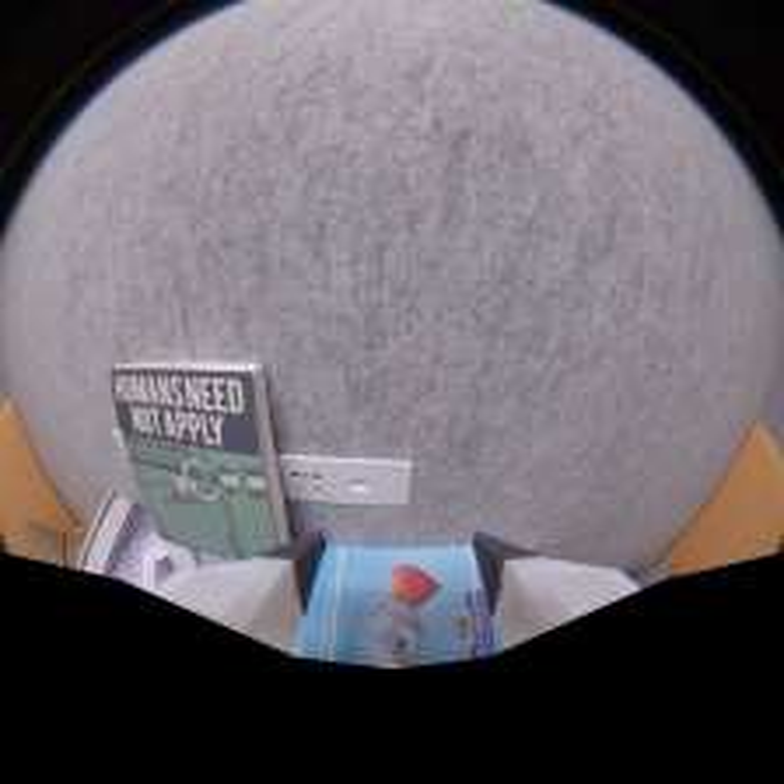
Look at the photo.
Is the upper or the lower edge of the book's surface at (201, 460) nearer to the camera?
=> upper
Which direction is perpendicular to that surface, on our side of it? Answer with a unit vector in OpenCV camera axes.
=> [-0.01, 0.26, -0.96]
